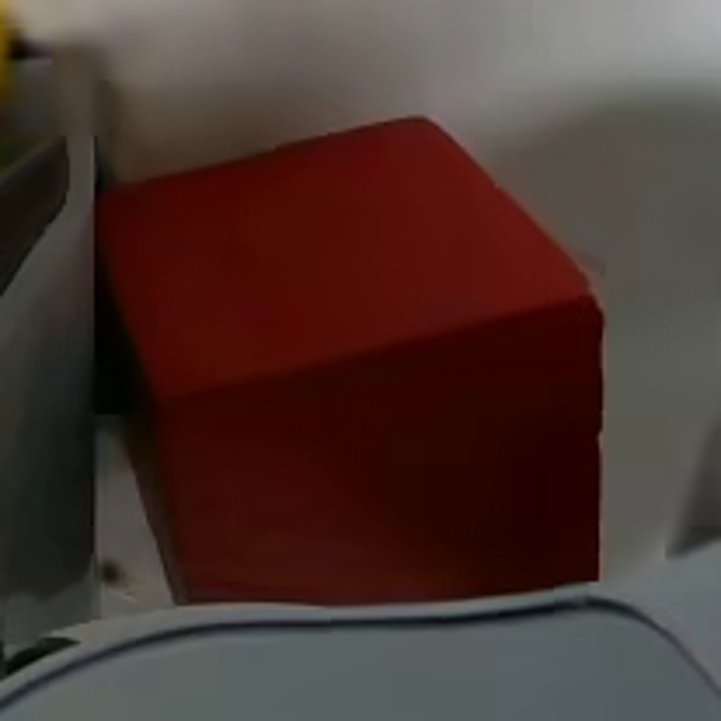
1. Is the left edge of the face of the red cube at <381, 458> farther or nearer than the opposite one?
Nearer.
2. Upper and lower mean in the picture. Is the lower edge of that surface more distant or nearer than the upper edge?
More distant.
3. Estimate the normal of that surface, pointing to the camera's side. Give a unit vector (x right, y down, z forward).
x=0.31, y=0.43, z=-0.85
